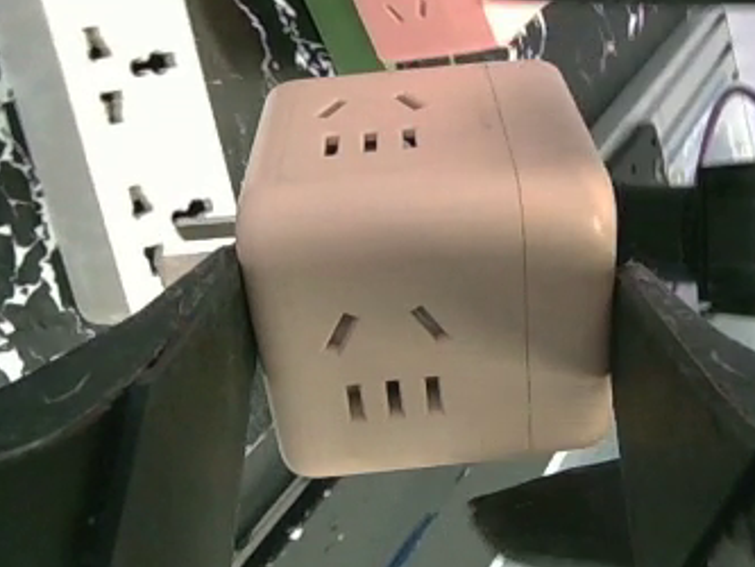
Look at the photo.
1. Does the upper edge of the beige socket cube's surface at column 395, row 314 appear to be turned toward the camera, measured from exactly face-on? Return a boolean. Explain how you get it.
Normal (right, down, forward): (-0.01, 0.54, -0.84)
Result: True
